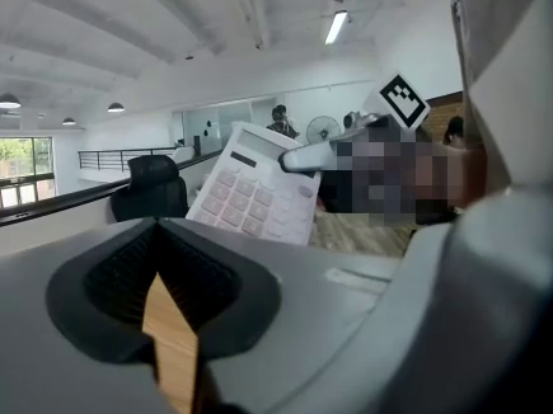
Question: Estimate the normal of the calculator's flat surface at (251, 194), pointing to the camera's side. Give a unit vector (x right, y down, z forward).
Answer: x=0.38, y=-0.35, z=-0.86

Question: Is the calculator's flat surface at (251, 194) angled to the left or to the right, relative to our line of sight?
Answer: To the right

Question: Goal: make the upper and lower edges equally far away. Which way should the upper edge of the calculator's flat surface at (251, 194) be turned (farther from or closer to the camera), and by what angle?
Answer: Turn it closer to the camera by 24°

